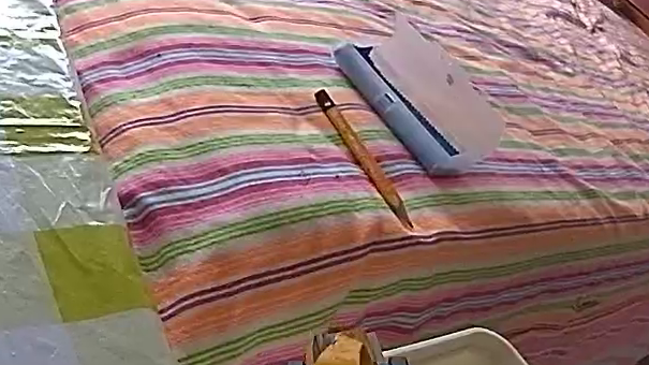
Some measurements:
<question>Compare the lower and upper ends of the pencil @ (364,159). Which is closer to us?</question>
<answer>lower</answer>
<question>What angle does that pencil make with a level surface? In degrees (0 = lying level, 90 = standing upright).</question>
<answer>3°</answer>
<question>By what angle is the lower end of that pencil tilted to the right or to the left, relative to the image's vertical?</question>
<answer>36° right</answer>
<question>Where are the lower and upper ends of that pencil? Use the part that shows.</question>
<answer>(413,227) and (315,91)</answer>
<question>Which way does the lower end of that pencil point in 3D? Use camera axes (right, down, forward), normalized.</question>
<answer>(0.48, 0.72, -0.50)</answer>
